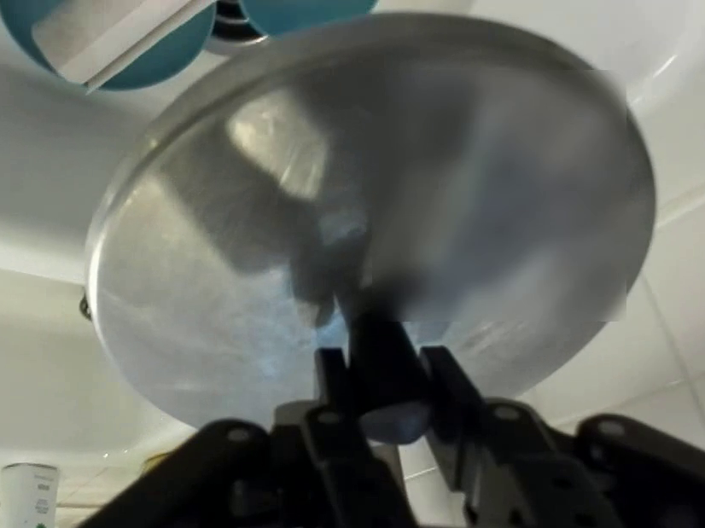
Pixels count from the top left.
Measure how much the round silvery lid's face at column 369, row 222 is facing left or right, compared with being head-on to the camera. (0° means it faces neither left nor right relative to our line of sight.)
12° right
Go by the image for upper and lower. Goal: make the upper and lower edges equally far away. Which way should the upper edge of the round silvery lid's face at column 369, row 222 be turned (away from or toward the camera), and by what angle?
turn it 39° away from the camera
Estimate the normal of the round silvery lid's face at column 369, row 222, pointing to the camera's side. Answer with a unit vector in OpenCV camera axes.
x=0.15, y=0.67, z=-0.73
